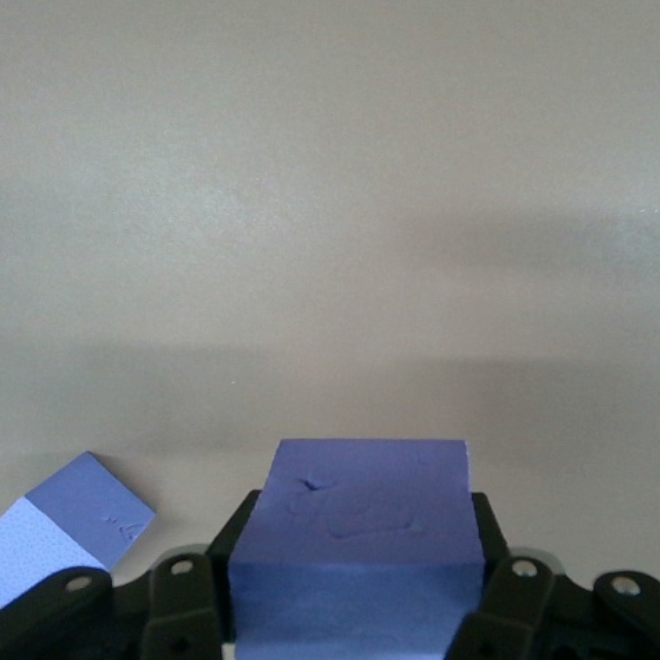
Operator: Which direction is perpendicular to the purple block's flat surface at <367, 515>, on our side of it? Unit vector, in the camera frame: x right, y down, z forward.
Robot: [-0.01, -0.95, -0.30]
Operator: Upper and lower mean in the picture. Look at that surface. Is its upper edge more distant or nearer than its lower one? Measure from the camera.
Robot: more distant
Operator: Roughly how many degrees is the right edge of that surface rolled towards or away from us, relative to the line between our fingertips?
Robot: away by 3°
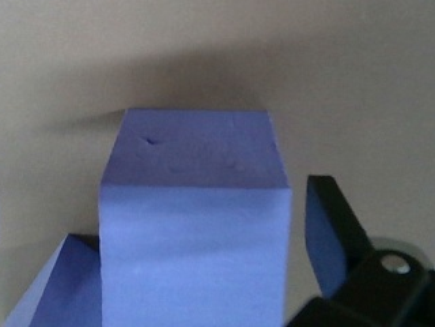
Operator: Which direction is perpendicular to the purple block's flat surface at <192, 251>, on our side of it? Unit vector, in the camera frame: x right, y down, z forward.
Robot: [0.03, 0.47, -0.88]
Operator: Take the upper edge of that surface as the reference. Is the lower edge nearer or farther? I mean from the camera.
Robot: farther
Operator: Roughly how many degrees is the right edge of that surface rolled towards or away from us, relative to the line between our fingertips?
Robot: towards by 1°
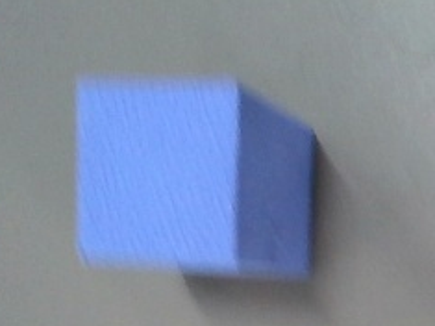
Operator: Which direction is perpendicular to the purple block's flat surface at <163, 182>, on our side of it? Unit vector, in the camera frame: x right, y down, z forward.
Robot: [-0.51, -0.18, -0.84]
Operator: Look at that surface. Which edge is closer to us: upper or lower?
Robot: lower
